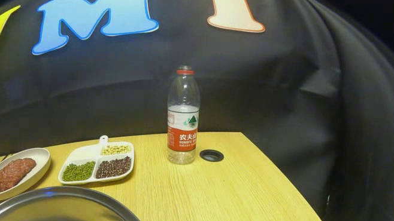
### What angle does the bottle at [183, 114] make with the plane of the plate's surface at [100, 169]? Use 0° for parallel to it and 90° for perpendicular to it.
78 degrees

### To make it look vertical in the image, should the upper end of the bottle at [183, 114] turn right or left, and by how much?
Turn it 2 degrees left

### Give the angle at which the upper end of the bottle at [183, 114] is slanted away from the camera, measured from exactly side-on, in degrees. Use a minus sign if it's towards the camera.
-7

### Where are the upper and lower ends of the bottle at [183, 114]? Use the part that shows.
[184, 65] and [180, 163]

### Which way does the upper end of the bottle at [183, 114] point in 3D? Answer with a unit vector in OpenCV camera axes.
x=0.07, y=-0.99, z=-0.08

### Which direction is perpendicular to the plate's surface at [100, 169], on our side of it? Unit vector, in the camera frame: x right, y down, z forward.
x=0.07, y=-0.96, z=-0.28

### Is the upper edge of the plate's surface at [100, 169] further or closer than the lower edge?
Further

